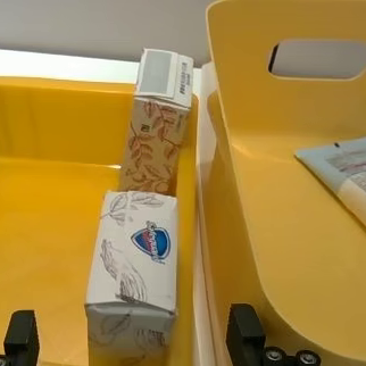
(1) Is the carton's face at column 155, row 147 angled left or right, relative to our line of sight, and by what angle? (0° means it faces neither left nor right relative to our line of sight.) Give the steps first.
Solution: Normal (right, down, forward): (-0.05, 0.65, -0.76)
Result: left by 7°
